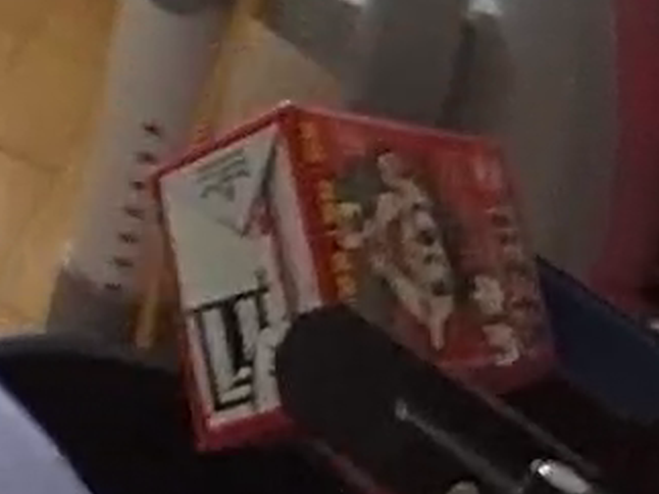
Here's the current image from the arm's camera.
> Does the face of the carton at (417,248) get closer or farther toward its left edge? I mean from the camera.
Closer.
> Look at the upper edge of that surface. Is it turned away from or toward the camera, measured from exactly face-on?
Away from the camera.
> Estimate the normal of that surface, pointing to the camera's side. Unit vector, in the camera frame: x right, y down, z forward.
[0.80, -0.34, -0.50]
